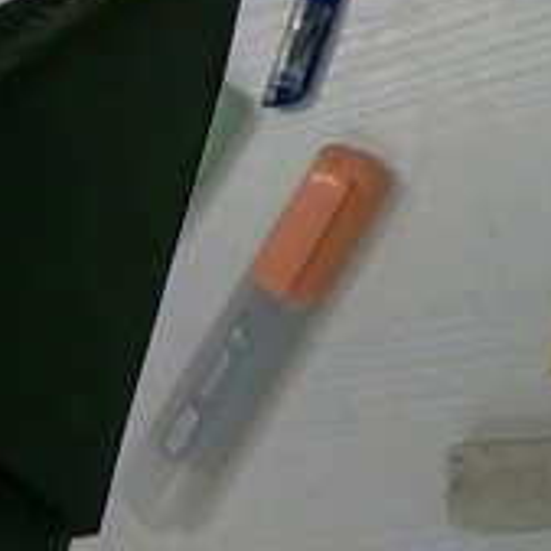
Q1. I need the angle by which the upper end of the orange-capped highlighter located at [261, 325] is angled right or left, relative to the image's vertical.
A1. 30 degrees right.

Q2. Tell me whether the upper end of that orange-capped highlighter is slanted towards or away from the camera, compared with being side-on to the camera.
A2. Towards.

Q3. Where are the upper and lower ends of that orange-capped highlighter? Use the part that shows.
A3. [361, 150] and [147, 524]

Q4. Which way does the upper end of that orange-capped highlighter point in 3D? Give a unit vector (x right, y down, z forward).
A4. x=0.44, y=-0.78, z=-0.44

